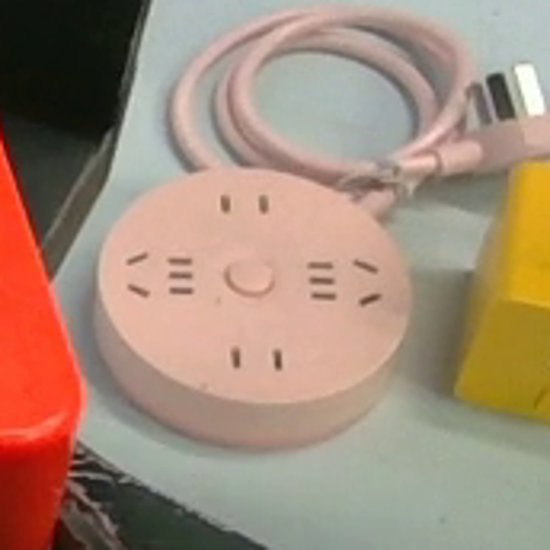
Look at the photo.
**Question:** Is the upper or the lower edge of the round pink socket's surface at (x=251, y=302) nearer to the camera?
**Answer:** the lower edge

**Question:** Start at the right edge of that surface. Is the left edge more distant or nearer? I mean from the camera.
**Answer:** nearer

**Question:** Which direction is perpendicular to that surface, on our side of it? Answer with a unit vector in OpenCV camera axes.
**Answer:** (0.14, -0.59, -0.79)

